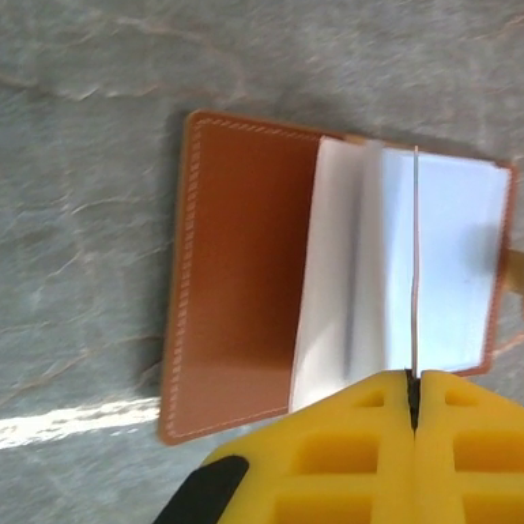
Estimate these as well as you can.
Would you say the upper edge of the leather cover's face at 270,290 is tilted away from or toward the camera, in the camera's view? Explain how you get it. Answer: Normal (right, down, forward): x=0.39, y=0.25, z=-0.89
Result: toward
